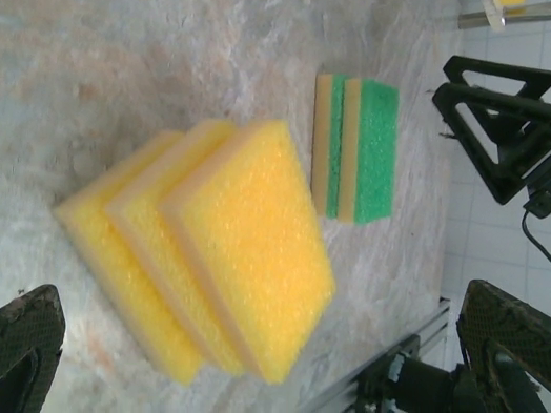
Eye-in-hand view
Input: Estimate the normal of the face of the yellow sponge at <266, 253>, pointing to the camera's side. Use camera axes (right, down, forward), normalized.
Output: [0.80, 0.13, -0.59]
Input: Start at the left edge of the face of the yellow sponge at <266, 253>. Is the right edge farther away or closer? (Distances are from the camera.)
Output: Farther away.
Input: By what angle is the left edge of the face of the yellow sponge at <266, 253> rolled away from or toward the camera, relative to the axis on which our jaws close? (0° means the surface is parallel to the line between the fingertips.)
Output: Toward by 51 degrees.
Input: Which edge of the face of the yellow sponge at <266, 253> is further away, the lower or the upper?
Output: Lower.
